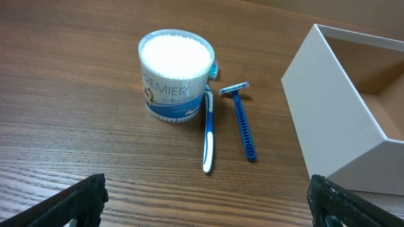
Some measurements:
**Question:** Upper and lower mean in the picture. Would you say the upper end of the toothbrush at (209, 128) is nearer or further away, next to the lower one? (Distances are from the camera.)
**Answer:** Further away.

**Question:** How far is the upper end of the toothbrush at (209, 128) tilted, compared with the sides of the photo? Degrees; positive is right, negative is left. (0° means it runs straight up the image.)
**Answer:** 1

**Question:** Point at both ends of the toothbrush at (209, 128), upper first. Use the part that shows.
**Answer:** (209, 84) and (208, 173)

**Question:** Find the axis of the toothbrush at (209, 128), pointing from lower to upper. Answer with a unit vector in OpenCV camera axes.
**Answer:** (0.03, -0.80, 0.60)

